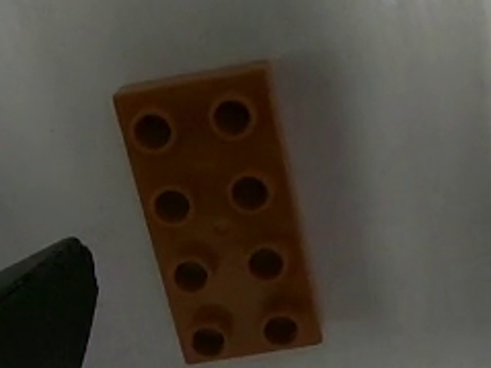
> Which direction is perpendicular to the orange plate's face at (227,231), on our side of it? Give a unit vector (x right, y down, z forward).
x=-0.11, y=0.34, z=-0.93
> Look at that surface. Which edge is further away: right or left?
left
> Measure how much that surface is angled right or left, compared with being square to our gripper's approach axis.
0°
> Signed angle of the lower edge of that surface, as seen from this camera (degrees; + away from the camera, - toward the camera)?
23
